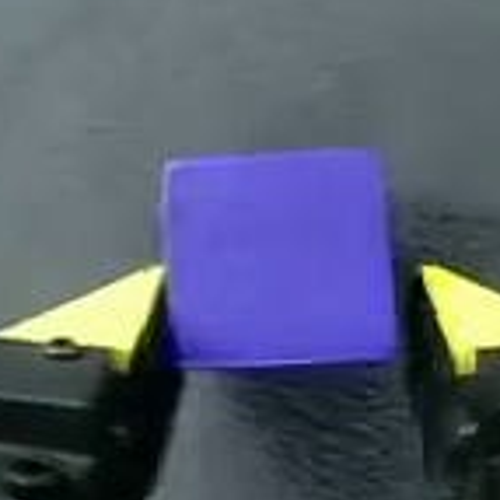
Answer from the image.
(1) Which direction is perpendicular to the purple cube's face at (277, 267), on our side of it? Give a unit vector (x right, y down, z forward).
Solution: [-0.10, -0.11, -0.99]
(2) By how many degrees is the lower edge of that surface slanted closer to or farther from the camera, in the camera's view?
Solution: Closer to the camera by 5°.
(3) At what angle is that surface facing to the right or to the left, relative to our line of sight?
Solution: To the left by 4°.
